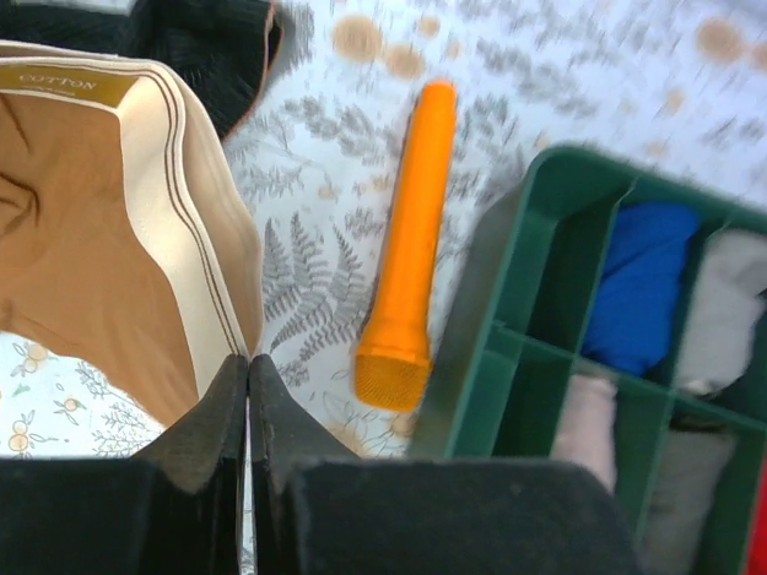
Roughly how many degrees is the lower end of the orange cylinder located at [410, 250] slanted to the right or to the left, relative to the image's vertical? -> 10° left.
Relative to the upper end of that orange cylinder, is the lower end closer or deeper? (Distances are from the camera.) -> Closer.
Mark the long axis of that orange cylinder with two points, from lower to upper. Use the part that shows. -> [382, 410] and [440, 78]
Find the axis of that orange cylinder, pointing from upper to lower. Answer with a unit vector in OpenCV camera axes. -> x=-0.17, y=0.93, z=-0.32
